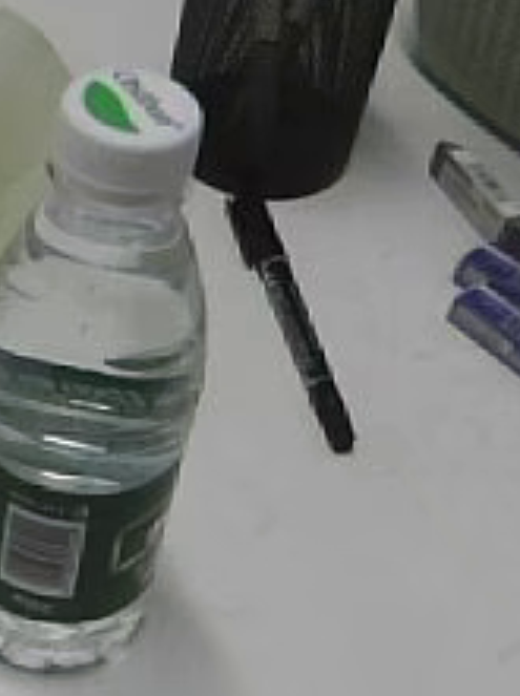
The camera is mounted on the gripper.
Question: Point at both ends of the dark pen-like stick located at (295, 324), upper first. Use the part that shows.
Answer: (242, 195) and (347, 452)

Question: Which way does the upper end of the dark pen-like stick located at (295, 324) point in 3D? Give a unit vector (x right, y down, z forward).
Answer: (-0.26, -0.66, 0.70)

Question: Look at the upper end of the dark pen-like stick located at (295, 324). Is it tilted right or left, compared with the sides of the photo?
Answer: left

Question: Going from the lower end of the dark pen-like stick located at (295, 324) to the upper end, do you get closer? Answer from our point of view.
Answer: no

